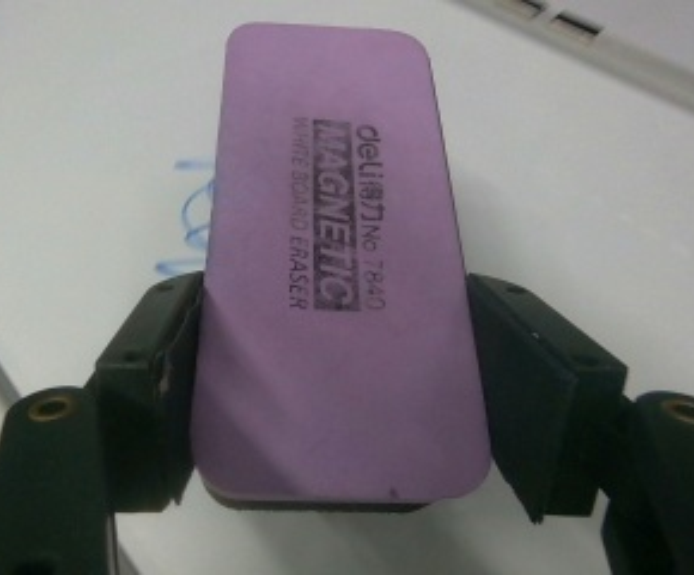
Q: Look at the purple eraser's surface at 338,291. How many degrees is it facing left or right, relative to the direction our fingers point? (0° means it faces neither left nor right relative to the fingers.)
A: 0°
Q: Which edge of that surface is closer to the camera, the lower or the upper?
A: Lower
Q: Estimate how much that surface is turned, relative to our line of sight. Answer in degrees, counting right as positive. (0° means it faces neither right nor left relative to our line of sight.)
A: 7
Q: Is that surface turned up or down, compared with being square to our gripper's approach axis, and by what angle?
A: 42° up
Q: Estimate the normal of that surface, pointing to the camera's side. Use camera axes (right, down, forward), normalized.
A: [0.13, -0.42, -0.90]
